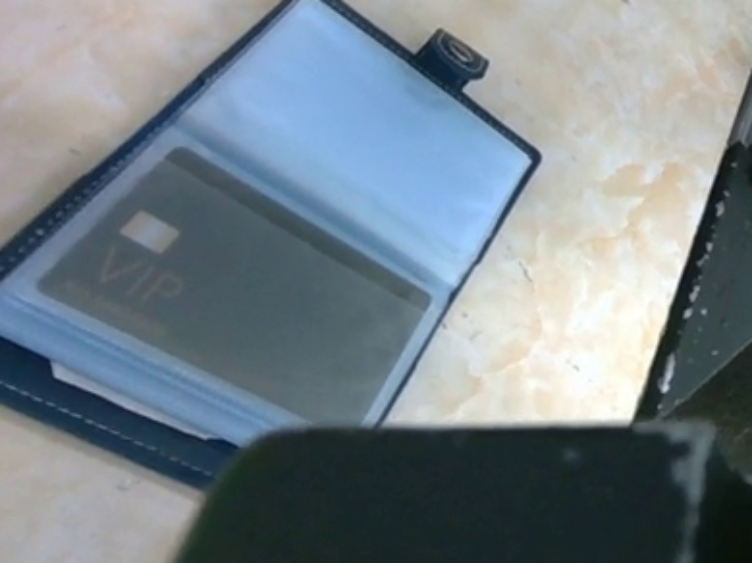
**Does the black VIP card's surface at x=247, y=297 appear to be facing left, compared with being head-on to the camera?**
Nope.

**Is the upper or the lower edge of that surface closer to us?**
The lower edge.

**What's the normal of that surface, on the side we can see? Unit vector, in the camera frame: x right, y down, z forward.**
x=0.36, y=-0.31, z=-0.88

